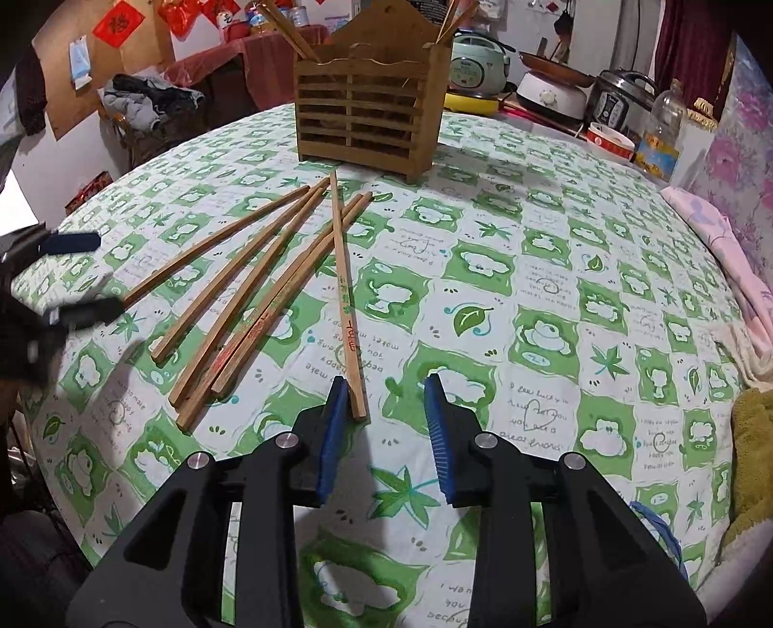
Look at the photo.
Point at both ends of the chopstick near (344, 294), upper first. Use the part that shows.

(333, 170) and (360, 418)

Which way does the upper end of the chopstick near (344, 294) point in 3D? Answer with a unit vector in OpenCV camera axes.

x=-0.17, y=-0.77, z=0.61

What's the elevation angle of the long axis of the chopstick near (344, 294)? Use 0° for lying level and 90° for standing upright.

0°

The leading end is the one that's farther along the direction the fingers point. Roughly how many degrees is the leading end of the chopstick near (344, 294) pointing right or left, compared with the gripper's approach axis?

left by 12°

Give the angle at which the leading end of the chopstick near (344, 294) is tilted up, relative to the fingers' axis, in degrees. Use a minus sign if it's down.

36

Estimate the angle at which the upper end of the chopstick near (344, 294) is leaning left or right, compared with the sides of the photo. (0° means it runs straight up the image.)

left by 6°

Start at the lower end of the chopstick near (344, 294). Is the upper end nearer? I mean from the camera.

no

